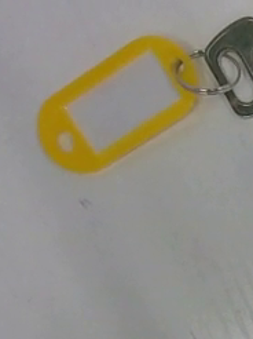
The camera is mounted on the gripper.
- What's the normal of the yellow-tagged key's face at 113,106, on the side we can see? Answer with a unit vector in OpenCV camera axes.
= x=-0.42, y=-0.12, z=-0.90
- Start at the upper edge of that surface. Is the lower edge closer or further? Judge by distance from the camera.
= closer
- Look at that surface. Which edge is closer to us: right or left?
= right
